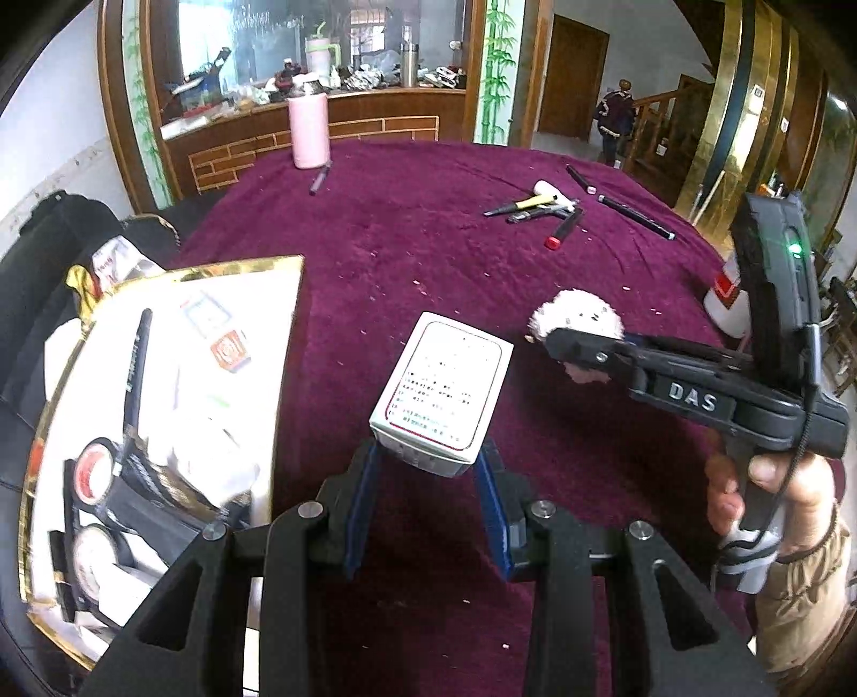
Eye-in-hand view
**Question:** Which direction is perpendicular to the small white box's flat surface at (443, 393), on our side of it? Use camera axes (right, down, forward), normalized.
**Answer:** x=0.08, y=-0.49, z=-0.87

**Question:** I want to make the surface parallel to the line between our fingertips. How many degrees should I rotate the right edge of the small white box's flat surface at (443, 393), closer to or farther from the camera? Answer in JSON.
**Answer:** {"turn": "closer", "degrees": 4}

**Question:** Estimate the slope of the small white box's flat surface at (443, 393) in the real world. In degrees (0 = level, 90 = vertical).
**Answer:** 11 degrees

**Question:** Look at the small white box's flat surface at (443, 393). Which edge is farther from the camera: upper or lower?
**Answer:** upper

